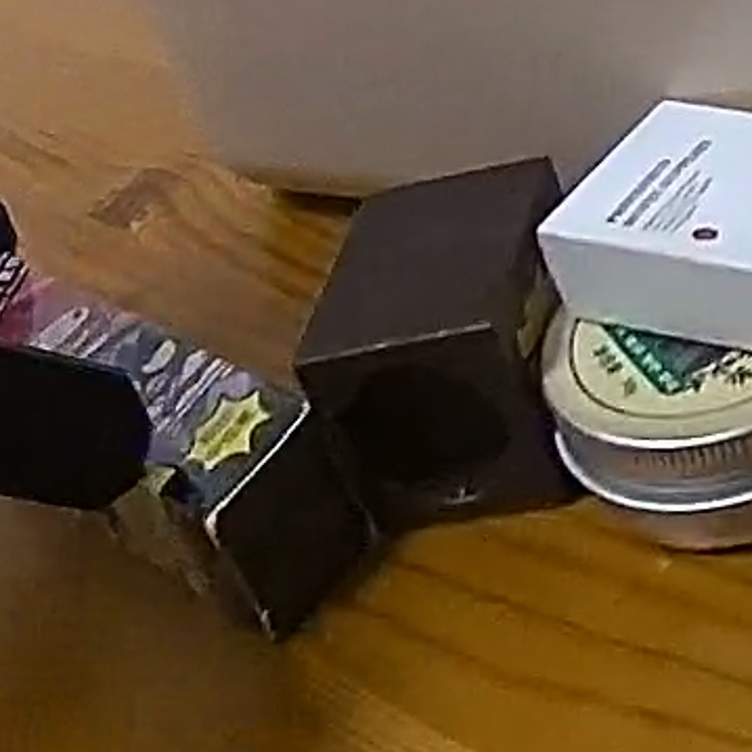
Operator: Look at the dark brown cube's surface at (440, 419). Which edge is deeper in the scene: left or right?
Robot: left
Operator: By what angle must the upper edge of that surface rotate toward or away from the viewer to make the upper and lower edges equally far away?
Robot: turn it away from the viewer by 39°
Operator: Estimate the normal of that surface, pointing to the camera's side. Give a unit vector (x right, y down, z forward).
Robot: (-0.31, 0.58, -0.75)
